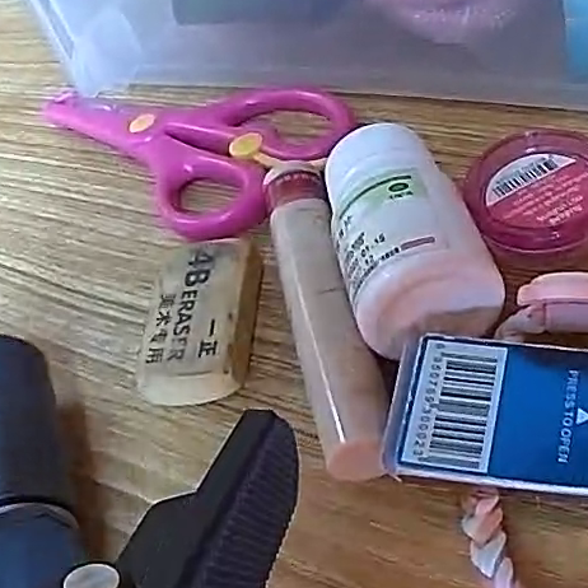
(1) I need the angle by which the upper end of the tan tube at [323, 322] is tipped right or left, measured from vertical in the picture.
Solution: Left by 15 deg
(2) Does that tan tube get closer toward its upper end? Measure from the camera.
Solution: No
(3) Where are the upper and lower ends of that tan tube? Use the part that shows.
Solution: [285, 164] and [367, 479]
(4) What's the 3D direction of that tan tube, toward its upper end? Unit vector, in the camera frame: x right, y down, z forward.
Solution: [-0.16, -0.72, 0.67]
